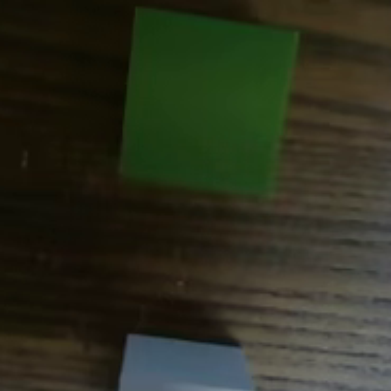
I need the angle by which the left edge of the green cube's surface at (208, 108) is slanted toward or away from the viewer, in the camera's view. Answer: 5° toward the viewer
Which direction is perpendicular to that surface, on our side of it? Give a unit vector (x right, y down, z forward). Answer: x=0.07, y=0.14, z=-0.99
